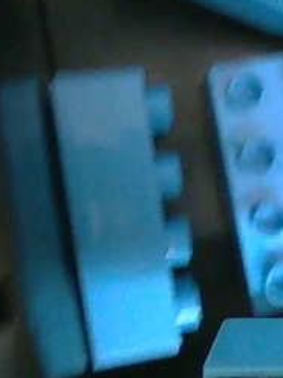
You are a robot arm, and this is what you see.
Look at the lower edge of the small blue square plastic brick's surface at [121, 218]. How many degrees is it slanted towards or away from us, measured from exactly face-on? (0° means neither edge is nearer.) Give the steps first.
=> Normal (right, down, forward): (0.04, 0.02, -1.00)
Result: 4 deg away from us
